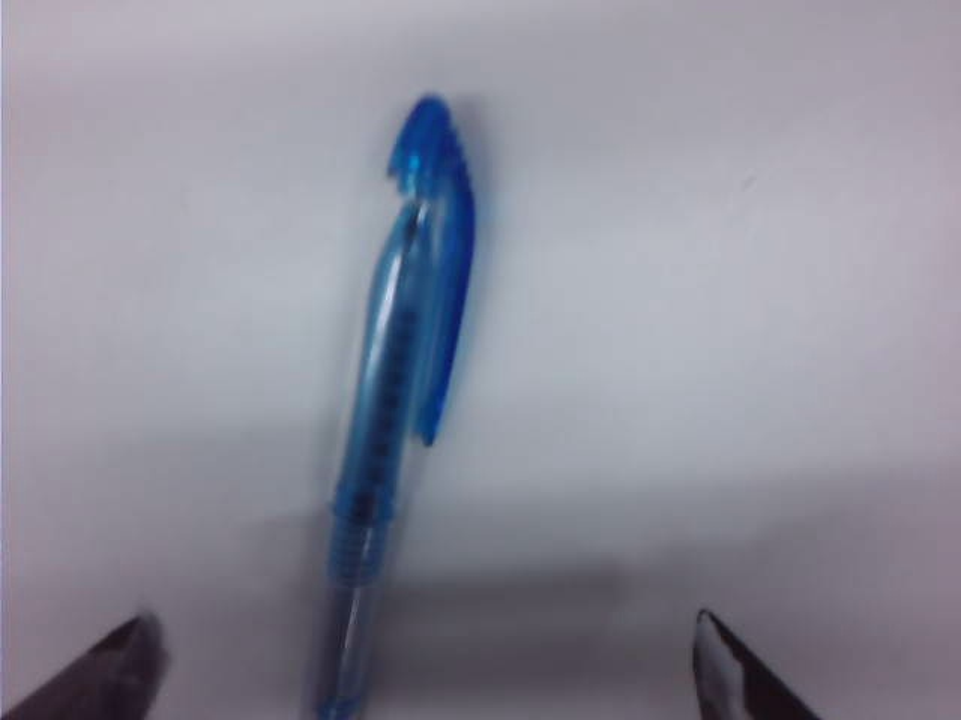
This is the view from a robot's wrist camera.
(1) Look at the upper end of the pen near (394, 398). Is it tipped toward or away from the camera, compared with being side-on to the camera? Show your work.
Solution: Ends: upper (460, 102); lower (322, 719)
Axis, lower to upper (right, down, forward): (0.24, -0.93, -0.27)
Result: Toward the camera
